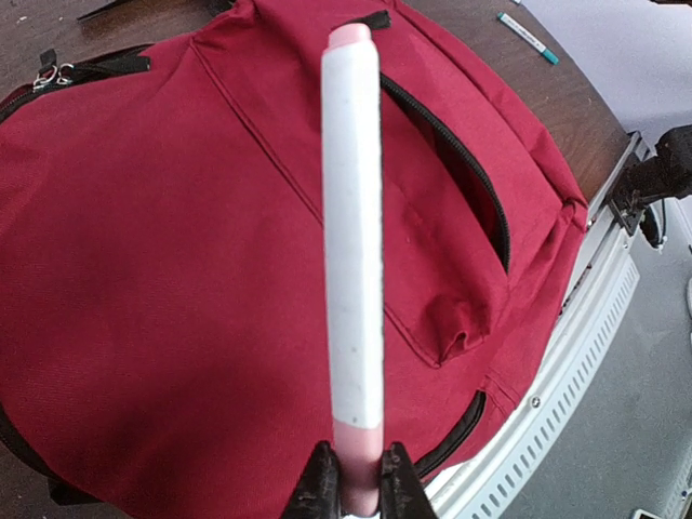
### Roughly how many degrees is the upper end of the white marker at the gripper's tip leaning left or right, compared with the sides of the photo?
1 degree left

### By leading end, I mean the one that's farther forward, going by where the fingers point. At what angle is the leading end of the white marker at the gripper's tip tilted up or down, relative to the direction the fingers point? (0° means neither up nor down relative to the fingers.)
73 degrees up

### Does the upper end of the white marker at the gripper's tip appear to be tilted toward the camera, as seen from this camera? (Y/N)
Y

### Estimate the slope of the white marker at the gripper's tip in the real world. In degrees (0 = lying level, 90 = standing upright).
16 degrees

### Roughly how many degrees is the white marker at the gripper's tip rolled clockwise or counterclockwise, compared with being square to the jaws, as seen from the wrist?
1 degree counterclockwise

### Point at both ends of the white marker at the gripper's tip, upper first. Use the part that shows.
[348, 24] and [359, 516]

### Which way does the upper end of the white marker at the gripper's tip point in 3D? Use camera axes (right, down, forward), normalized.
[-0.03, -0.99, -0.10]

